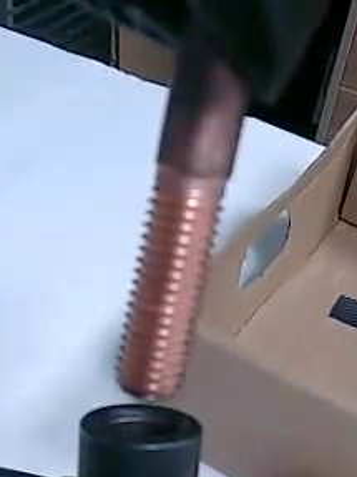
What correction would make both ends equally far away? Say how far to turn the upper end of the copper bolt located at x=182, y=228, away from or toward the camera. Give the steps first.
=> Ends: upper x=219, y=37; lower x=149, y=398
Axis, lower to upper (right, down, forward): (0.19, -0.98, -0.07)
Result: Turn it away from the camera by 3 degrees.
